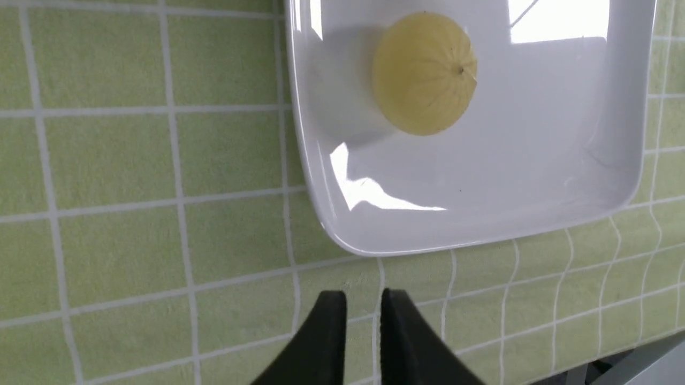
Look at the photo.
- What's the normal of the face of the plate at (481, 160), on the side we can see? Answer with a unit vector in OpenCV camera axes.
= (0.44, 0.15, -0.89)
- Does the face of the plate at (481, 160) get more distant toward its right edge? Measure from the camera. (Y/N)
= Y
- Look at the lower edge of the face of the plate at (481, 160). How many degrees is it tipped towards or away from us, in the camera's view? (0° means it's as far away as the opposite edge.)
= 7° away
